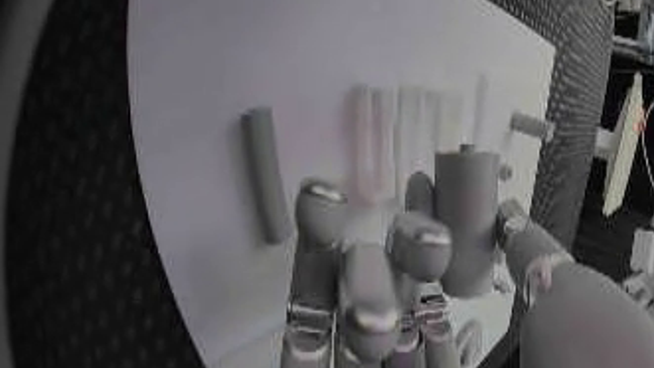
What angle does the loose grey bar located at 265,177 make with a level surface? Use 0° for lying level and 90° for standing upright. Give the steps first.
Ends: upper 253,108; lower 281,243
Axis, lower to upper (right, down, forward): [-0.21, -0.94, -0.27]
Up: [0.41, 0.21, -0.89]
Result: 3 degrees
